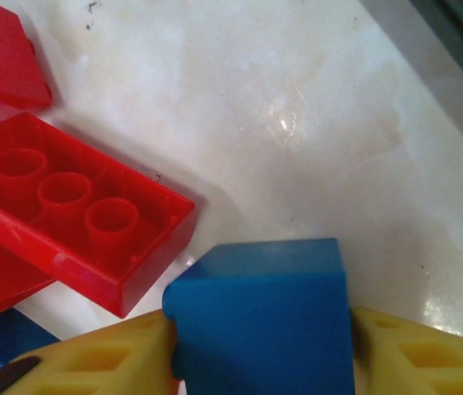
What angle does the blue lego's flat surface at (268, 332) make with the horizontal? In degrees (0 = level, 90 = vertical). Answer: 5 degrees
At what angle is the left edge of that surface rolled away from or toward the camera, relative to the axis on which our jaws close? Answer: 7 degrees away from the camera
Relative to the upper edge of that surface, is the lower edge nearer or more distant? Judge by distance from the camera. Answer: more distant
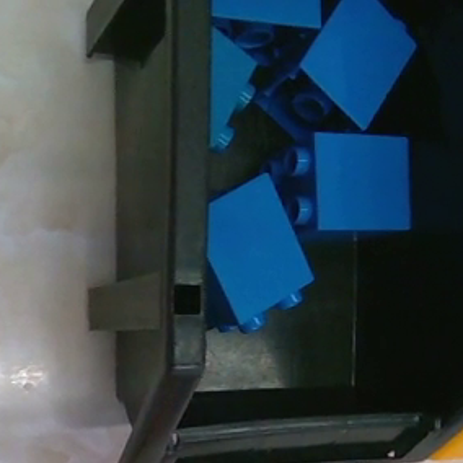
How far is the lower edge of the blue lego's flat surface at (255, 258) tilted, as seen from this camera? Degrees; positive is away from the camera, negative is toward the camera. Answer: -6
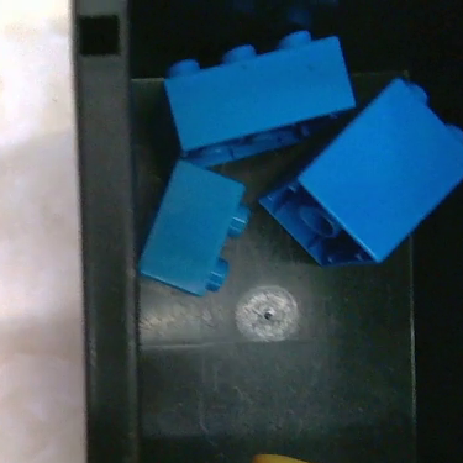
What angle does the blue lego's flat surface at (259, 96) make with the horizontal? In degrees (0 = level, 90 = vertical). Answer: 1 degree
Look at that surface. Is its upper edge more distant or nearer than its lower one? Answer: more distant
